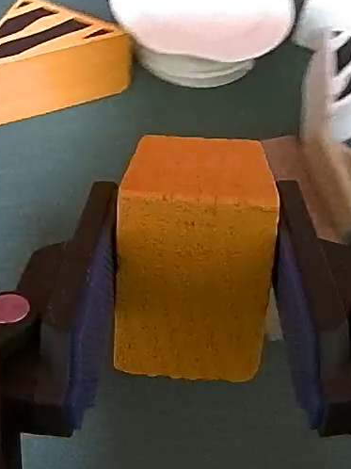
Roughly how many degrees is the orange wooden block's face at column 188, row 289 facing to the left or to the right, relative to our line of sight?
left by 4 deg
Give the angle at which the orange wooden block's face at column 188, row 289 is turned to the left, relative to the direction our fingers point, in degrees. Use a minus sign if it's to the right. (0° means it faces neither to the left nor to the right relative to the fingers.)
3
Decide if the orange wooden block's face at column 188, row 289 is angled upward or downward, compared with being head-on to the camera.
down
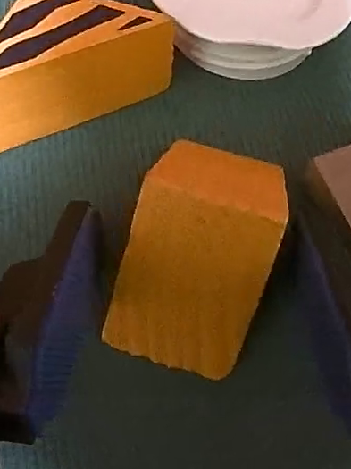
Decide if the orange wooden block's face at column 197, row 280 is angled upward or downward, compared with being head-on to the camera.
down
